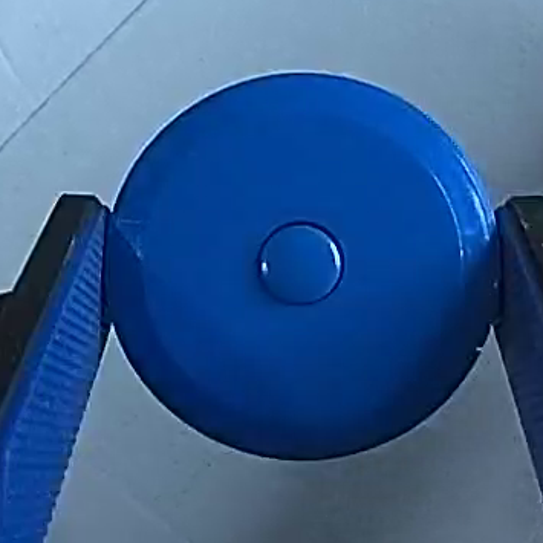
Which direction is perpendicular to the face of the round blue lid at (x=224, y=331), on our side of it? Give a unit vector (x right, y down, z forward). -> (-0.07, 0.00, -1.00)
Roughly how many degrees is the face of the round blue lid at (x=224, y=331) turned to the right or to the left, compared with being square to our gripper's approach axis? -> 3 deg to the left
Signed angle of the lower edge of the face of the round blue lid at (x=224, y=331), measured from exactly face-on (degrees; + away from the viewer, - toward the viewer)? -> 4
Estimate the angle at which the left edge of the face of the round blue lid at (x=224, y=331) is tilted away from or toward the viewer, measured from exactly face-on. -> 7 deg away from the viewer
